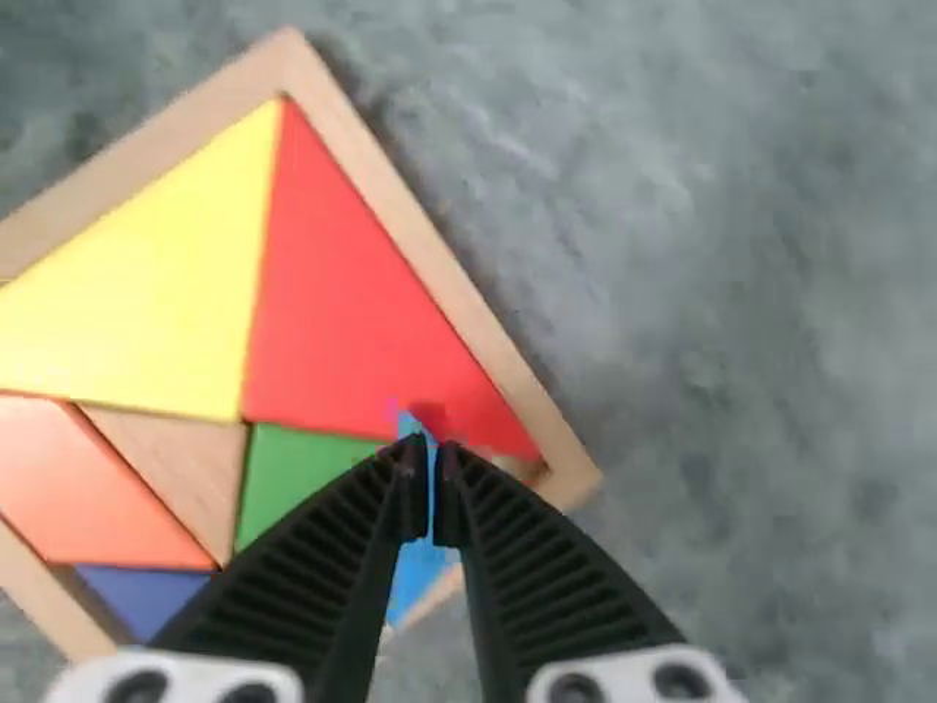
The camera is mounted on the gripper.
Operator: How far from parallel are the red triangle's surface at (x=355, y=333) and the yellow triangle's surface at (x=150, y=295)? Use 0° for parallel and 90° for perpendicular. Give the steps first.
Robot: Normal (right, down, forward): (0.15, 0.06, -0.99)
Other normal: (0.17, 0.07, -0.98)
Result: 1°
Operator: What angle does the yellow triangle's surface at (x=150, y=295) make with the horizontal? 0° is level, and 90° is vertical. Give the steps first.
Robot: Normal (right, down, forward): (0.17, 0.07, -0.98)
Up: (0.12, 0.12, -0.98)
Result: 4°
